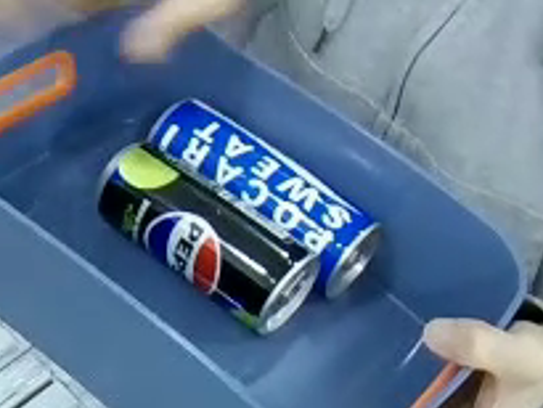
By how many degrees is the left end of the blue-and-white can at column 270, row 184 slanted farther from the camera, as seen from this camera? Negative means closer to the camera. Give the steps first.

Ends: left column 163, row 114; right column 373, row 259
Axis, right to left (right, down, forward): (-0.79, -0.56, 0.25)
Result: 16

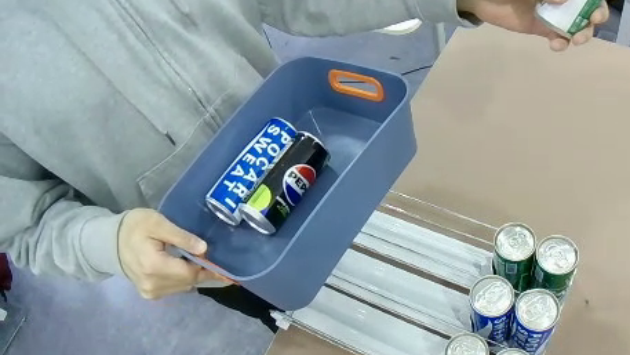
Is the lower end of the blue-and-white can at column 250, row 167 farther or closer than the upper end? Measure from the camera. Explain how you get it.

Ends: lower column 214, row 212; upper column 288, row 123
Axis, upper to lower (right, down, forward): (-0.56, 0.72, -0.42)
Result: Closer.

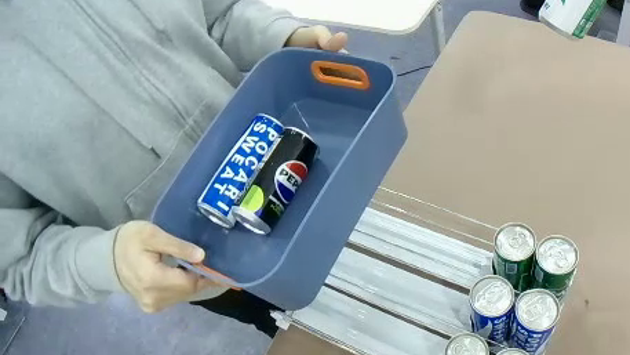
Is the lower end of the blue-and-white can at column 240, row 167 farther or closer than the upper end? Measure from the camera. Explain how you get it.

Ends: lower column 208, row 219; upper column 273, row 117
Axis, upper to lower (right, down, forward): (-0.47, 0.80, -0.38)
Result: Closer.

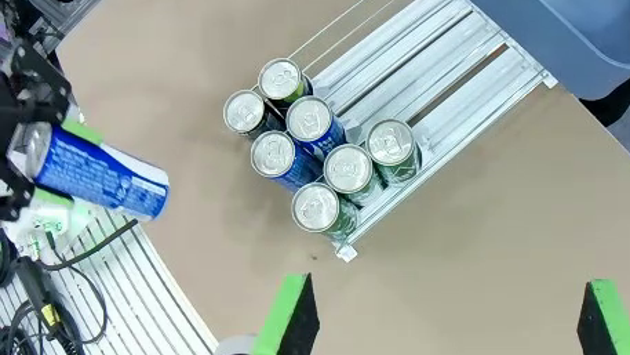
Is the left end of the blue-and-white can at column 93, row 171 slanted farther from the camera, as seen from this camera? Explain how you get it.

Ends: left column 21, row 141; right column 167, row 198
Axis, right to left (right, down, forward): (-0.65, -0.29, -0.70)
Result: No.

